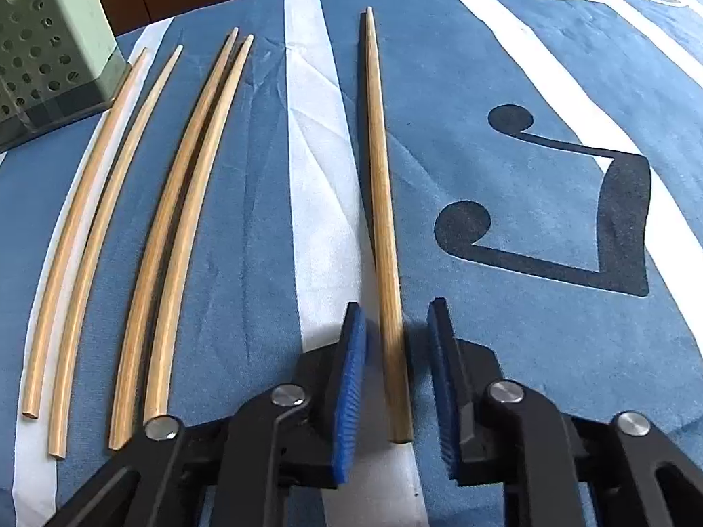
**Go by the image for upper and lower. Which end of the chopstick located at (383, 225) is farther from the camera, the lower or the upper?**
The upper end

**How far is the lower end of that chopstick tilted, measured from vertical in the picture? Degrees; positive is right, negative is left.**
4

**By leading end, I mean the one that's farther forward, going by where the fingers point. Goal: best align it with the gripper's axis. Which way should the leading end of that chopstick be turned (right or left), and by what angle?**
Turn it right by 6 degrees

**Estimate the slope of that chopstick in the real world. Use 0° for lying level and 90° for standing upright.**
0 degrees

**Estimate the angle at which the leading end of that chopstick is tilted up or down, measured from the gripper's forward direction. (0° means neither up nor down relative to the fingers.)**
Up by 36 degrees

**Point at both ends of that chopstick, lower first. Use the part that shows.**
(401, 442) and (368, 7)

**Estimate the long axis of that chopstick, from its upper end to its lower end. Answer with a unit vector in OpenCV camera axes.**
(0.02, 0.85, -0.53)

